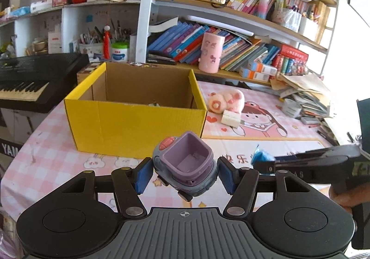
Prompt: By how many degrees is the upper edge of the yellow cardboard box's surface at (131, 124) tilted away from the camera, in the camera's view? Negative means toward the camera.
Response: -37

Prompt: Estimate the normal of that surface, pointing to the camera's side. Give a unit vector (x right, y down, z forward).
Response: (0.07, 0.61, -0.79)

